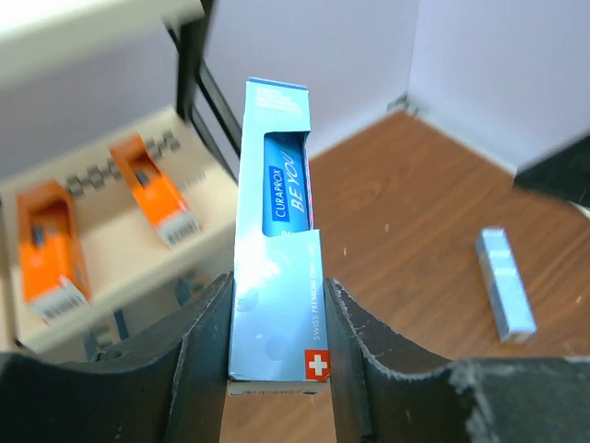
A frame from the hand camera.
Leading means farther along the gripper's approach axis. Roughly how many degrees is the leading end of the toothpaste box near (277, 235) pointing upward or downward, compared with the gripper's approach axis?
9 deg upward.

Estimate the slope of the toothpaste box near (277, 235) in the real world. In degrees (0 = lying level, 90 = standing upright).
6 deg.

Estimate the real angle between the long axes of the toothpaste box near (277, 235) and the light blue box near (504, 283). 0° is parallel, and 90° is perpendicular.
11 deg.

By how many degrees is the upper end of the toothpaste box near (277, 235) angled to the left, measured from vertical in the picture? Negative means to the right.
2

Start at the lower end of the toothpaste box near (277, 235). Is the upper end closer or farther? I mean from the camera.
Farther.

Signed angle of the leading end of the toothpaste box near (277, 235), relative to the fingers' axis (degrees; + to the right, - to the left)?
-3

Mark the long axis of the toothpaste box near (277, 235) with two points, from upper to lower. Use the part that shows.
(272, 78) and (282, 394)

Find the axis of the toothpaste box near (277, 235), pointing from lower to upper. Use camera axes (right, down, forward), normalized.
[-0.05, -0.83, 0.55]

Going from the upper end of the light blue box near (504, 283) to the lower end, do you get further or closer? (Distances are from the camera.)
Closer.

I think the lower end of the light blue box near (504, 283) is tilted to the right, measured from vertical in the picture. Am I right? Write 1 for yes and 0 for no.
1

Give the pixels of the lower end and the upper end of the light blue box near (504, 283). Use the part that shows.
(519, 343) and (490, 227)

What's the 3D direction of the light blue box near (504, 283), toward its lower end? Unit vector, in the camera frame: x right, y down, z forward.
[-0.12, 0.78, -0.61]

